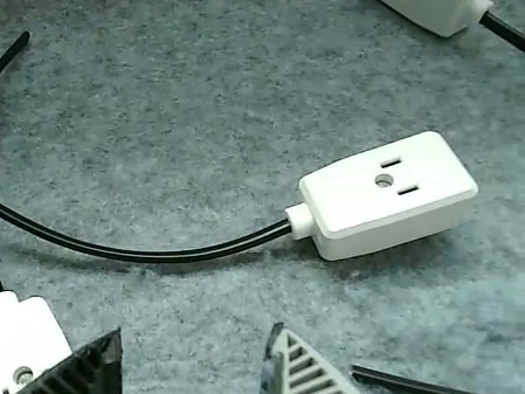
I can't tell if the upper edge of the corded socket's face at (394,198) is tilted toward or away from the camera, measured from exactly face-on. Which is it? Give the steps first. Normal (right, down, forward): (-0.07, -0.59, -0.80)
Result: away from the camera
